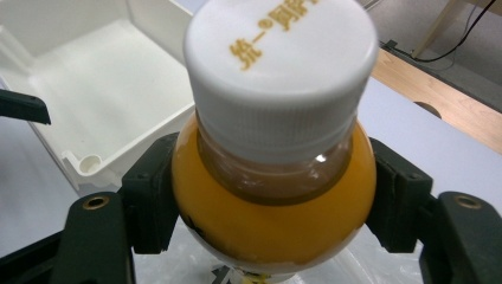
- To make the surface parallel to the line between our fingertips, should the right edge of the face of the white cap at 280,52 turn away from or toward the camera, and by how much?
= turn it away from the camera by 2°
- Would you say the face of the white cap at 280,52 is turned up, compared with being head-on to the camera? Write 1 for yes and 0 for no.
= 1
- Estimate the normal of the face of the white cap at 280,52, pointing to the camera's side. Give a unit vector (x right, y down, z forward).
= x=-0.02, y=-0.43, z=-0.90
